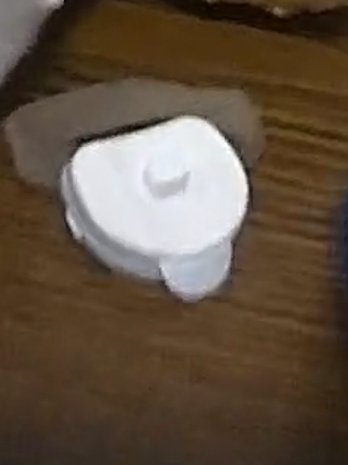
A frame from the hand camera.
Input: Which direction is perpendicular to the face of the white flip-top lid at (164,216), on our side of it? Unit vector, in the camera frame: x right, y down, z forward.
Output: x=0.06, y=-0.53, z=-0.84
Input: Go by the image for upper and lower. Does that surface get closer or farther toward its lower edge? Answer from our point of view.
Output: closer
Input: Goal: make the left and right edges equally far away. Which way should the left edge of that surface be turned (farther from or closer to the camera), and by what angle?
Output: turn it farther from the camera by 4°
